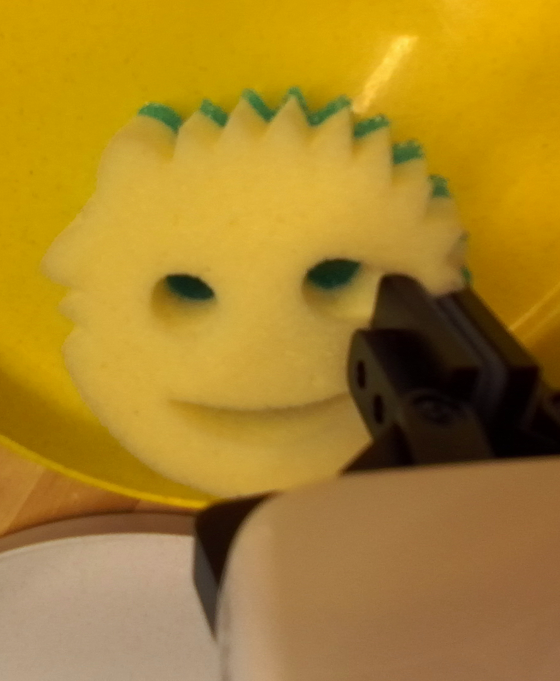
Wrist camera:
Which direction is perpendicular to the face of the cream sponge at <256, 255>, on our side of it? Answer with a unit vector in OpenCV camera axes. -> x=0.05, y=0.42, z=-0.91
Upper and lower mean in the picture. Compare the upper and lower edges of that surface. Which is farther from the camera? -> Lower
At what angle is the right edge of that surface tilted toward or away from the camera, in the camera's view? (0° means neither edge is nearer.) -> Away by 1°
